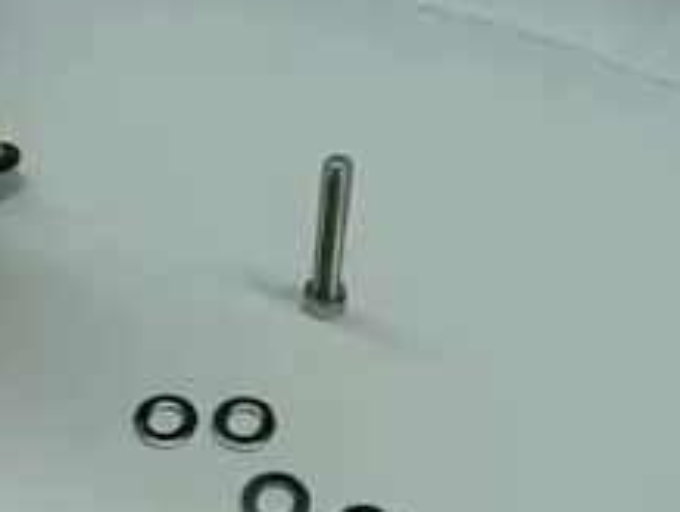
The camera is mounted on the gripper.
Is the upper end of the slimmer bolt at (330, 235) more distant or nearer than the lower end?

nearer

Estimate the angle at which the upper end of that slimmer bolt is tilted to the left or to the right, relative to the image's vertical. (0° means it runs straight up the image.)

right by 6°

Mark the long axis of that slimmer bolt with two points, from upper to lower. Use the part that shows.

(338, 154) and (321, 317)

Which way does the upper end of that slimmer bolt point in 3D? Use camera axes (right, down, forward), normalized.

(0.10, -0.76, -0.64)

